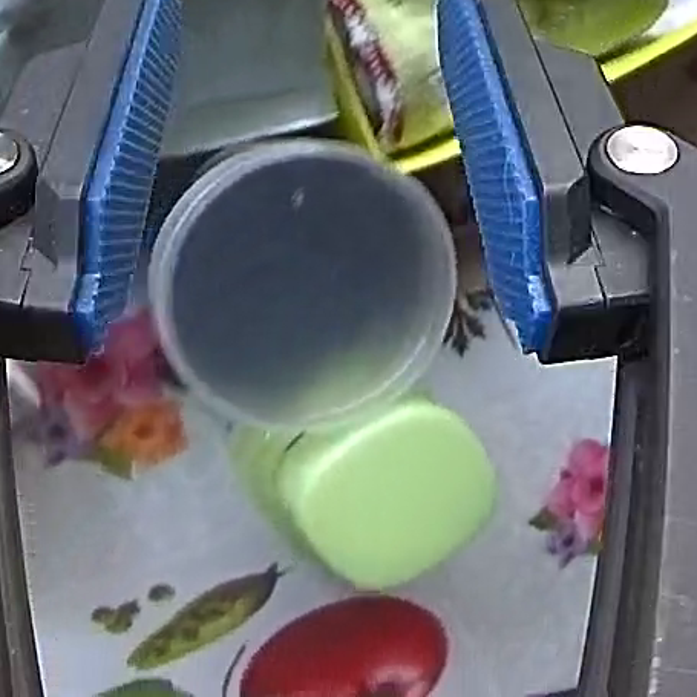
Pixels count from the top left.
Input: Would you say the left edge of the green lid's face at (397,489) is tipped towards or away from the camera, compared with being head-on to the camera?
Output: Towards the camera
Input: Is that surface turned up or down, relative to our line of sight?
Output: Down
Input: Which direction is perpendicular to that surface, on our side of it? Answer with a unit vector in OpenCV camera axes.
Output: x=0.38, y=0.20, z=-0.90
